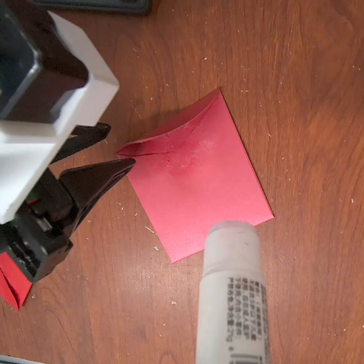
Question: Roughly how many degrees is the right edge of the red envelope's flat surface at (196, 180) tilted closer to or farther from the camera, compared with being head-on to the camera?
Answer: 20 deg closer.

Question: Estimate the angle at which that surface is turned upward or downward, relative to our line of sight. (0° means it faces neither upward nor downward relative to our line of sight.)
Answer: 6 deg down.

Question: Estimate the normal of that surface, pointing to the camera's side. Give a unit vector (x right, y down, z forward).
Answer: (-0.39, 0.10, -0.91)

